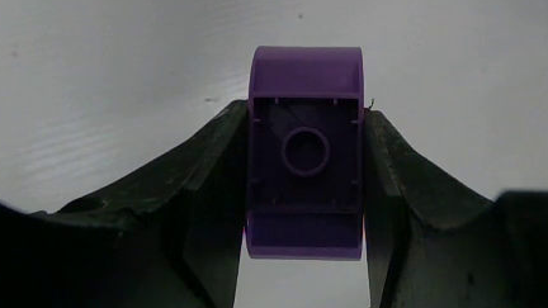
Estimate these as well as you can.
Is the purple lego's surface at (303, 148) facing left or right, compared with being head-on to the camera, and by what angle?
3° left.

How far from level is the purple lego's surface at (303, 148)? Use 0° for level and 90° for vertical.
44°.

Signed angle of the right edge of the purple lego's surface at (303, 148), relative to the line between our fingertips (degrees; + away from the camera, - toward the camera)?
-1

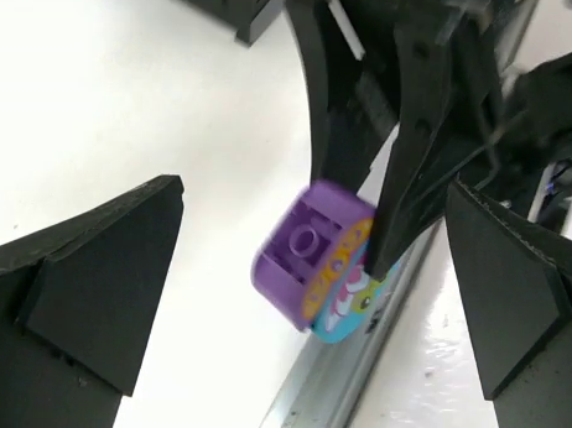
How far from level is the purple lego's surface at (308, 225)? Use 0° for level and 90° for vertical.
33°.

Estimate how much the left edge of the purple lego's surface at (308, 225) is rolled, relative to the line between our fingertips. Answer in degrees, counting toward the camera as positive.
-21

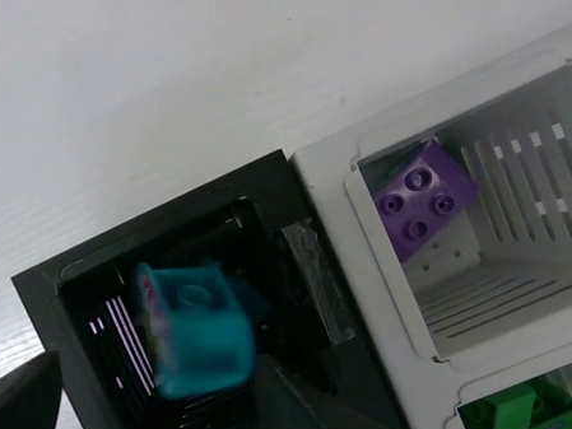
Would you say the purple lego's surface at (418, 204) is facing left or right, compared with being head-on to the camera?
Right.

